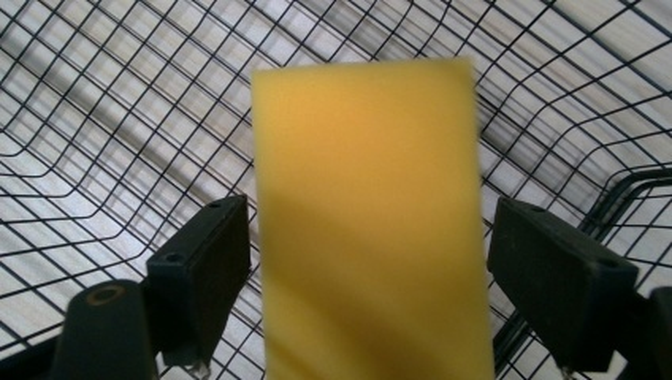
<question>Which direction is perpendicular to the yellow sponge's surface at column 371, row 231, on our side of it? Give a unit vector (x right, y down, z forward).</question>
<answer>[-0.04, -0.05, -1.00]</answer>
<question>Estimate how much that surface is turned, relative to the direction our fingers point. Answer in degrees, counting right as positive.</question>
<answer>-3</answer>
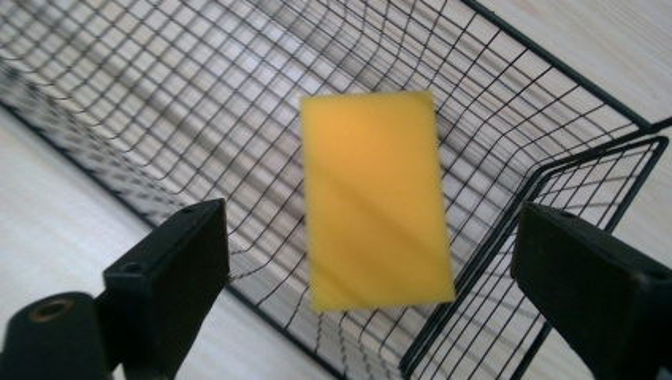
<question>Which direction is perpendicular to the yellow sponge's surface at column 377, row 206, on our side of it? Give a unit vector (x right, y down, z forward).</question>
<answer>[0.01, -0.16, -0.99]</answer>
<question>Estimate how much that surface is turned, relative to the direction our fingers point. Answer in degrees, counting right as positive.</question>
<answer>0</answer>
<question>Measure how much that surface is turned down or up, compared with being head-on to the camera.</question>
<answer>6° up</answer>
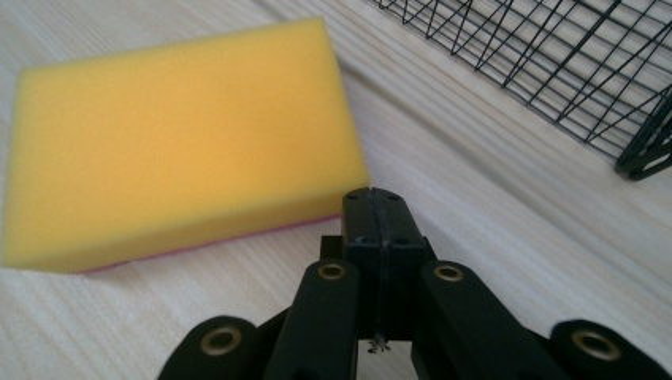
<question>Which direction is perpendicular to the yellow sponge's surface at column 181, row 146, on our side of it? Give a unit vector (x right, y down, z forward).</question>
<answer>[-0.01, -0.31, -0.95]</answer>
